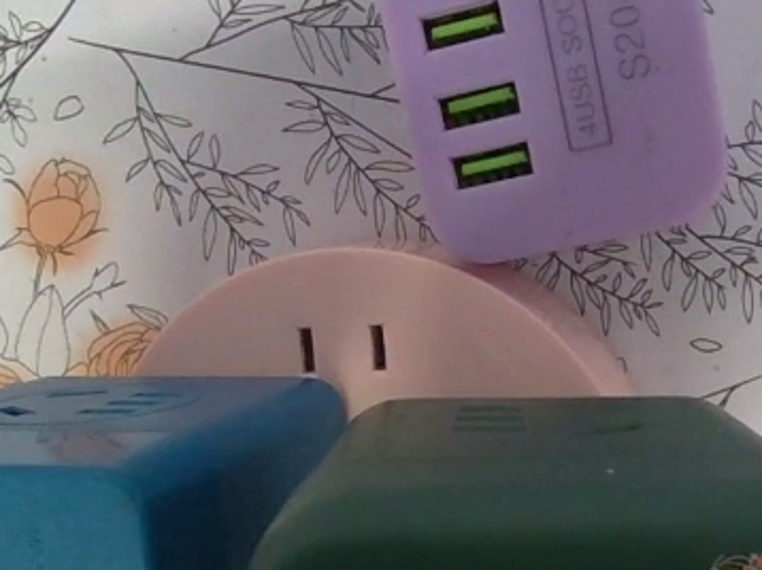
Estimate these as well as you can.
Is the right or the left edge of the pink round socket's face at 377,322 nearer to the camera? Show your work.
Normal (right, down, forward): (-0.29, 0.12, -0.95)
Result: right
